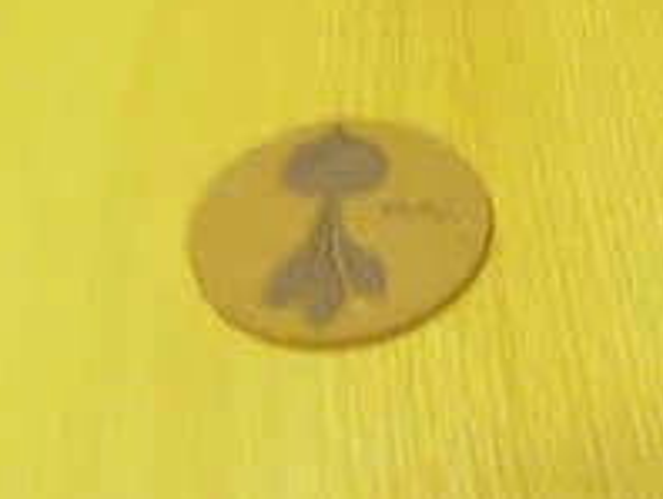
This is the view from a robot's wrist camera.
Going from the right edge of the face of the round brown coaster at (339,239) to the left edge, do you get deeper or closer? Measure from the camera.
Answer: Deeper
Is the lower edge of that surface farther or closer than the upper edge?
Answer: Closer
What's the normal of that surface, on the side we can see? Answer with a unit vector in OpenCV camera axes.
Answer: x=-0.19, y=-0.63, z=-0.75
